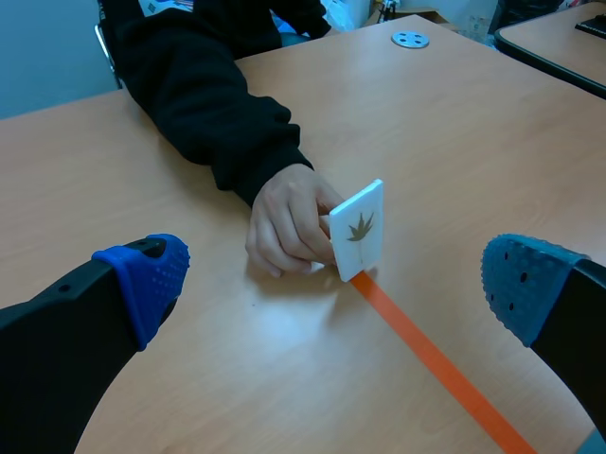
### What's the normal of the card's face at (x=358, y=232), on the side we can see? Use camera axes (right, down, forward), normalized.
(0.64, 0.44, -0.63)

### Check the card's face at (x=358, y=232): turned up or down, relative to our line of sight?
Down.

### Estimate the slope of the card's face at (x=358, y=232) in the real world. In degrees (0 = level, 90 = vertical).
77°.

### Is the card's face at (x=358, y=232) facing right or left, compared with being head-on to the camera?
Right.

